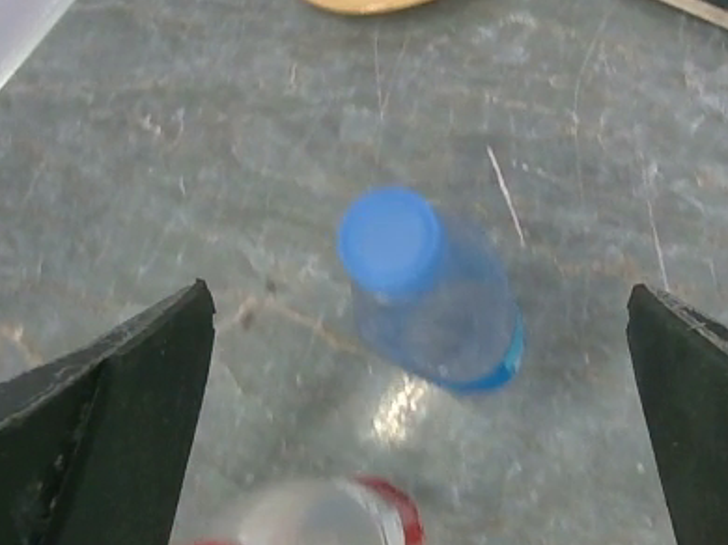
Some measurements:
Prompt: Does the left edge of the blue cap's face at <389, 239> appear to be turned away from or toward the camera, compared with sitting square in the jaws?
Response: Away.

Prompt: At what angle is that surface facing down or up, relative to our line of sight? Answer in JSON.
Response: {"direction": "up", "degrees": 17}

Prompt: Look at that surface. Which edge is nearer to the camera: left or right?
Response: Right.

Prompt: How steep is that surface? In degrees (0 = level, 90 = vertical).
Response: 2°.

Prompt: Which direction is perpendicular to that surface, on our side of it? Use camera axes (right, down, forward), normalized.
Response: (-0.29, -0.23, -0.93)

